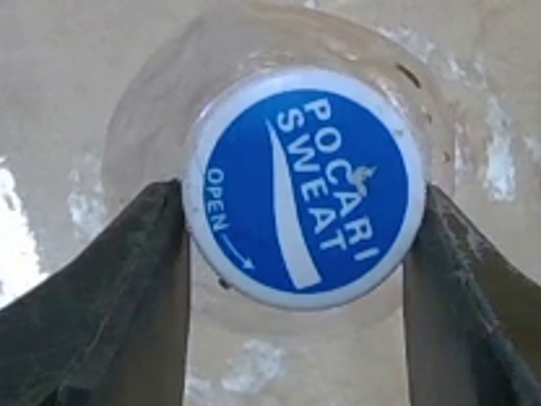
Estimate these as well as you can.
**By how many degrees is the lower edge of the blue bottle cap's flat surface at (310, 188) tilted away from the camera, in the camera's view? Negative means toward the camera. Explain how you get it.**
Normal (right, down, forward): x=0.04, y=0.07, z=-1.00
Result: 3

